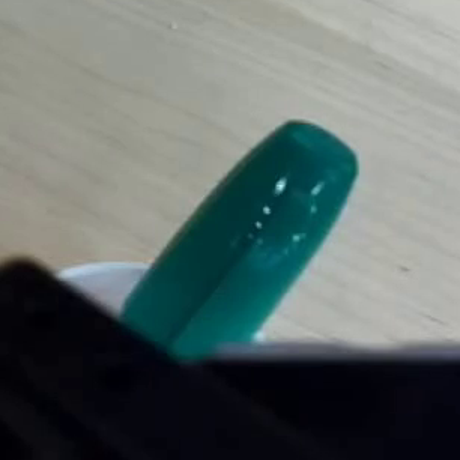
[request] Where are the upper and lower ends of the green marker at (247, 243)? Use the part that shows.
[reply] (329, 132) and (163, 355)
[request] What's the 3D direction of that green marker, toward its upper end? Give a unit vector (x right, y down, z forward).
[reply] (0.57, -0.76, -0.31)
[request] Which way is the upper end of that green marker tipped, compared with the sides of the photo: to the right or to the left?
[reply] To the right
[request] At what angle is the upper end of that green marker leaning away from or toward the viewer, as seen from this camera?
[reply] Toward the viewer by 19 degrees
